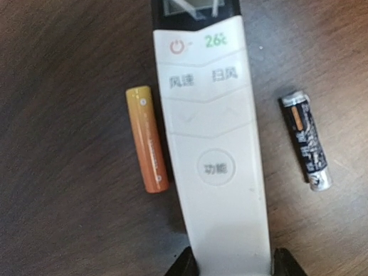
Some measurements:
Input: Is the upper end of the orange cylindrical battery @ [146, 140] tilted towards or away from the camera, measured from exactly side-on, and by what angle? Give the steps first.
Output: Ends: upper [138, 86]; lower [158, 193]
Axis, lower to upper (right, down, forward): x=-0.17, y=-0.98, z=-0.13
Result: 7° towards
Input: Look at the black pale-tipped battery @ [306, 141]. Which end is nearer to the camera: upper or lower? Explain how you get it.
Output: Ends: upper [290, 92]; lower [321, 191]
Axis, lower to upper (right, down, forward): x=-0.38, y=-0.92, z=-0.08
Result: upper
